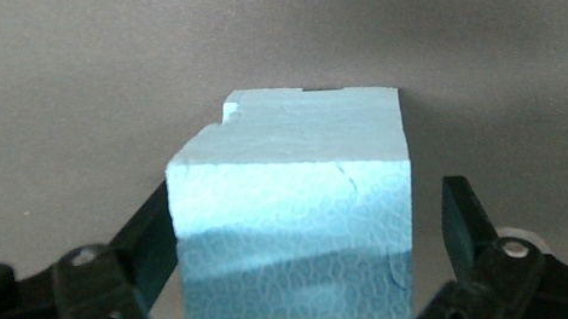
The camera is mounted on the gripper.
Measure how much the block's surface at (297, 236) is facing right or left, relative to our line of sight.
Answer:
7° left
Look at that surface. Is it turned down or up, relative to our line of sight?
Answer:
down
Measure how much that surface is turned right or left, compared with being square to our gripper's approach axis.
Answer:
1° left
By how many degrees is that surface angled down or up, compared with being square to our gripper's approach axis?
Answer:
3° down
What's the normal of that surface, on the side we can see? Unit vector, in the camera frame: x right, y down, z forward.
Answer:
(-0.14, 0.39, -0.91)
